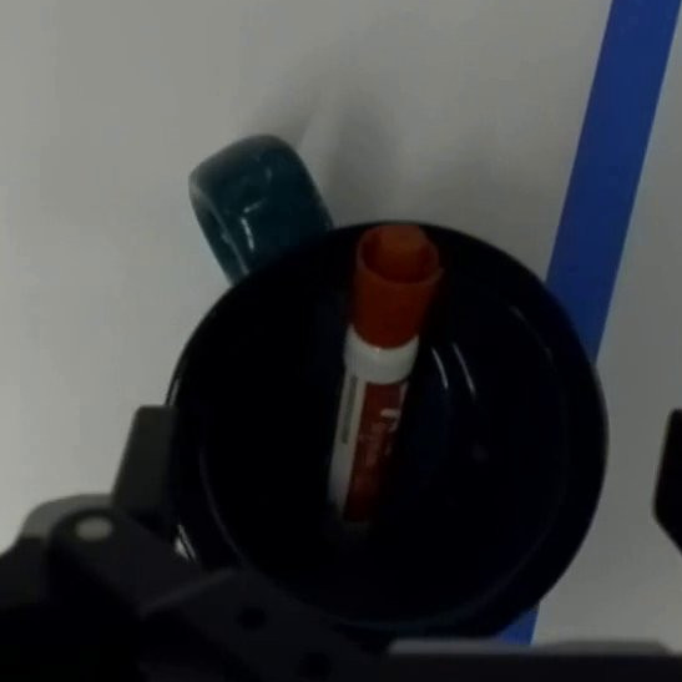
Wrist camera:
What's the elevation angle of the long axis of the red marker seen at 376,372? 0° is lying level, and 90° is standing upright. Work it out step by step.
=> Ends: upper 405,224; lower 347,521
Axis, lower to upper (right, down, forward): x=0.11, y=-0.71, z=-0.69
Up: x=0.19, y=0.03, z=-0.98
Result: 43 deg.
